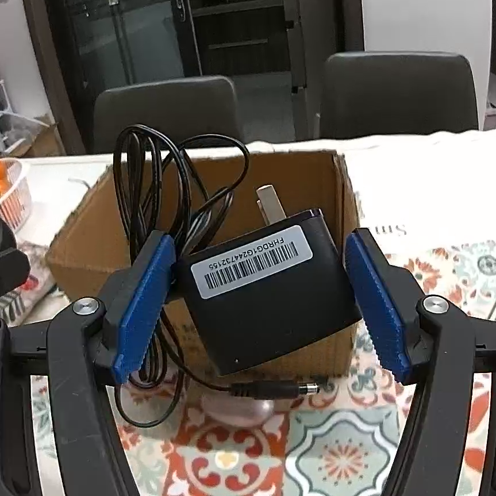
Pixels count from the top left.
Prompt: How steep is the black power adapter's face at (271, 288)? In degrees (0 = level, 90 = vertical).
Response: 33 deg

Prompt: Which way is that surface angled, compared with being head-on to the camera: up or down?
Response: Up

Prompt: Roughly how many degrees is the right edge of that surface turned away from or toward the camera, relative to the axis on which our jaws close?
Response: 2 deg away

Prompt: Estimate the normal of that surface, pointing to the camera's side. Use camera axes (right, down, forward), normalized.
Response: x=0.02, y=-0.26, z=-0.97

